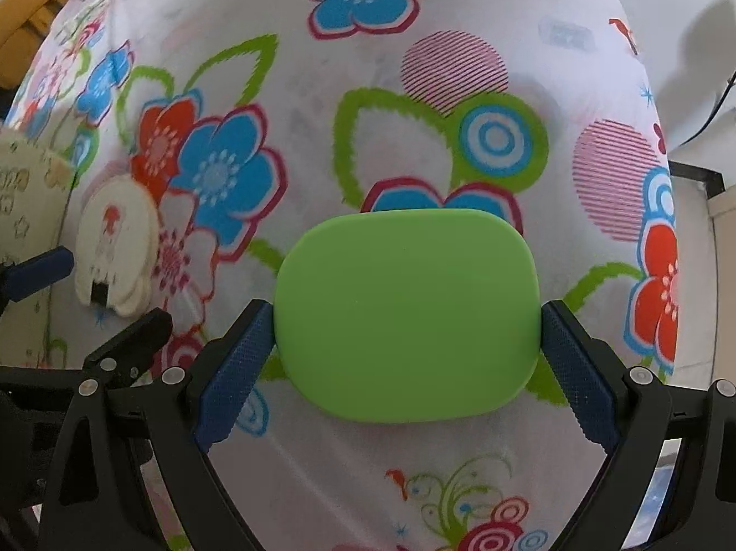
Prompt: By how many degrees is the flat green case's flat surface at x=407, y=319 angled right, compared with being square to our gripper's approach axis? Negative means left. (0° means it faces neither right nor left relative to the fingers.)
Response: -1

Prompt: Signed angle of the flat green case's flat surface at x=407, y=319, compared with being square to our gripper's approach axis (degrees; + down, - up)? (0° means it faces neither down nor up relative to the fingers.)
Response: -28

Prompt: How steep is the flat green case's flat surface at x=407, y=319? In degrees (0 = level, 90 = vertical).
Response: 3 degrees.

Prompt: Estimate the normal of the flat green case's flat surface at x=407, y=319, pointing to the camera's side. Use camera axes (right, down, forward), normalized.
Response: x=-0.12, y=-0.04, z=-0.99

